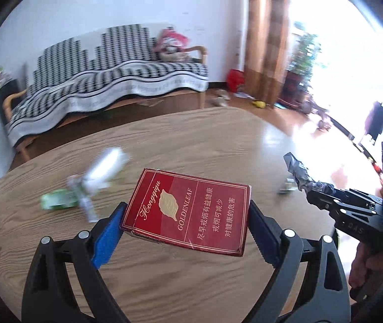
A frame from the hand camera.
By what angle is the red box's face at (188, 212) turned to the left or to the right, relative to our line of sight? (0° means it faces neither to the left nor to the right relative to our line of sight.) 0 degrees.
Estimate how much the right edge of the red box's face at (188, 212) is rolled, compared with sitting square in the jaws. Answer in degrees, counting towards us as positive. 2
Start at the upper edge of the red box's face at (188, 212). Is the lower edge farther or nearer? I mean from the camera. Nearer.
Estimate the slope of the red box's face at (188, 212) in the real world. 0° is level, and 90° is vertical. 7 degrees.
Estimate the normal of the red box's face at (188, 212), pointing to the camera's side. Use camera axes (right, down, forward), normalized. (0.01, -0.65, -0.76)
